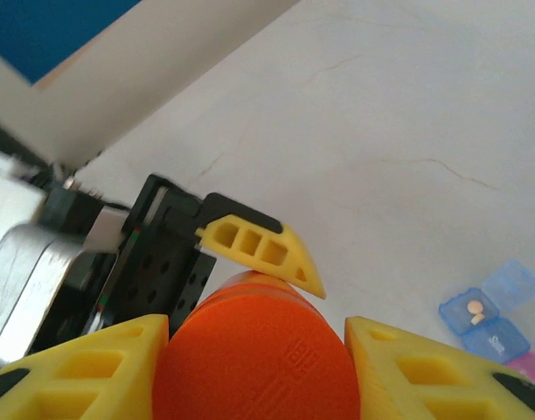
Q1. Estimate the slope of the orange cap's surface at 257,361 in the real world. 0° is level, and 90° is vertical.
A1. 28 deg.

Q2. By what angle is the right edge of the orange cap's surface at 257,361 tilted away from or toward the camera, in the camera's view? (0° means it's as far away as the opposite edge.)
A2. 1 deg away from the camera.

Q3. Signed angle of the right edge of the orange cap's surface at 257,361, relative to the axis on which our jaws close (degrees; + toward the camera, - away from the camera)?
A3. -1

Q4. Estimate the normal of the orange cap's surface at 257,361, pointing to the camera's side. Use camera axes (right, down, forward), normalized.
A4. x=0.05, y=-0.19, z=-0.98

